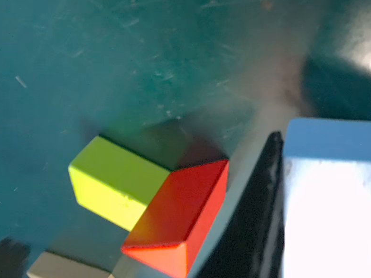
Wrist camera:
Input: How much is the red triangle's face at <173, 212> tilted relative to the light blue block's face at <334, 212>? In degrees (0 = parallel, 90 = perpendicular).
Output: 78 degrees.
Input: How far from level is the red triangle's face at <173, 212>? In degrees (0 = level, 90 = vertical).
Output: 87 degrees.
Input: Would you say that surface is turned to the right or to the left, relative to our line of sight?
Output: Left.
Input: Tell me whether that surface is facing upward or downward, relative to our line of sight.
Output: Up.
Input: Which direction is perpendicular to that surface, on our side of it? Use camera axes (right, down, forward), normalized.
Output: x=-0.51, y=-0.68, z=-0.52
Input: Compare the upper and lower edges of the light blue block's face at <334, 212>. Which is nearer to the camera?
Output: Upper.
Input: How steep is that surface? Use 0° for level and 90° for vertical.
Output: 19 degrees.
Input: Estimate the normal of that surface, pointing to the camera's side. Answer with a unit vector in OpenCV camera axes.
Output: x=-0.38, y=0.55, z=-0.74
